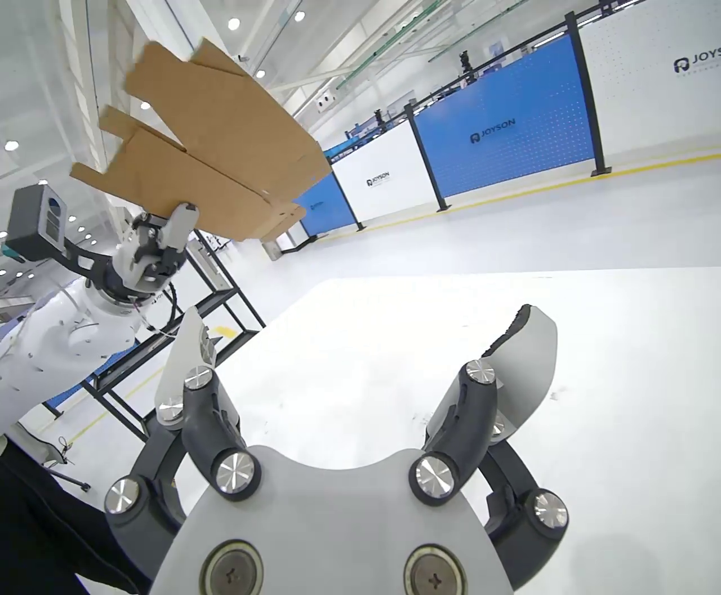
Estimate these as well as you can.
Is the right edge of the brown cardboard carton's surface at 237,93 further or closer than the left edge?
further

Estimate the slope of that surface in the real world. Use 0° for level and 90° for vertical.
45 deg

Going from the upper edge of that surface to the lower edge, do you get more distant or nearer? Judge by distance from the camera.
more distant

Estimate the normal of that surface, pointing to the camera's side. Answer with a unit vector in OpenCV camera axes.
[0.41, 0.84, -0.36]

